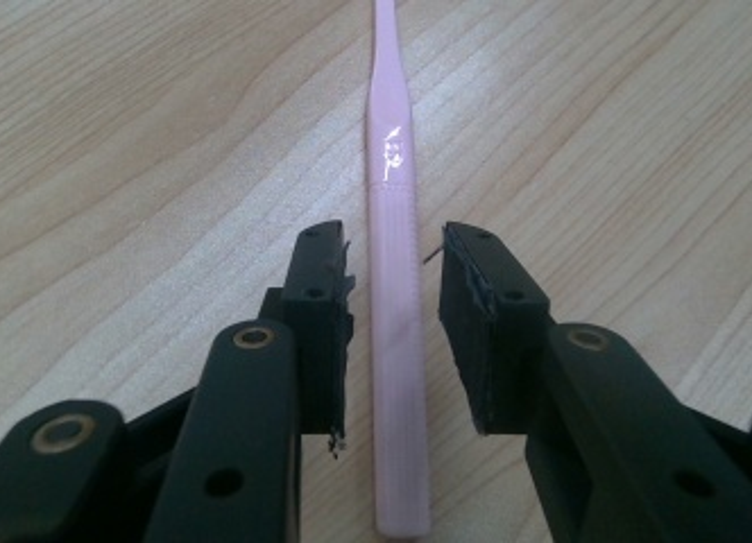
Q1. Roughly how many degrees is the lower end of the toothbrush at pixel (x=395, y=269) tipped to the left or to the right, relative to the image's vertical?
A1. to the right by 2°

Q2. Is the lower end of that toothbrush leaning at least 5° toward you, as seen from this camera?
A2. yep

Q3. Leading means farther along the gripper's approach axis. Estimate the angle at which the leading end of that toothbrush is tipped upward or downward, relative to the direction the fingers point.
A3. upward by 62°

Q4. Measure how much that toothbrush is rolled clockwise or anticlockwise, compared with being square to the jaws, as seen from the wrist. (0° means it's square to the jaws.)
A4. anticlockwise by 2°

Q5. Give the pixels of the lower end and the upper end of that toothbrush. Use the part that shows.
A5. (x=406, y=537) and (x=383, y=0)

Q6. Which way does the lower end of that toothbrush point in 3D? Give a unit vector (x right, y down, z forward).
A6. x=0.03, y=0.98, z=-0.18

